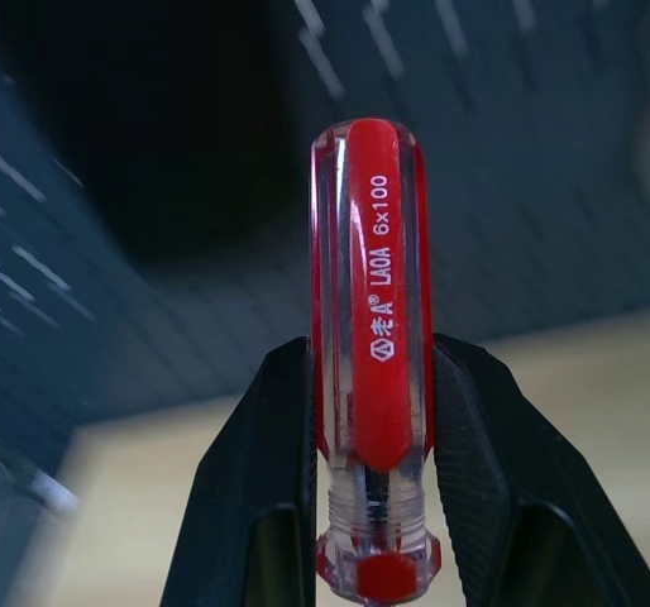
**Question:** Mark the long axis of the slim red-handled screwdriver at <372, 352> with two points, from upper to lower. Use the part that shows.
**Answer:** <372, 117> and <371, 606>

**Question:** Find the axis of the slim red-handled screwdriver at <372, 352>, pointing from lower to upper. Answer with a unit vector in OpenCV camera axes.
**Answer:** [0.01, -0.99, 0.11]

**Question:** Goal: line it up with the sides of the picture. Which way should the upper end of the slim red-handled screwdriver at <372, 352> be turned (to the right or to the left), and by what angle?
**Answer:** 0°

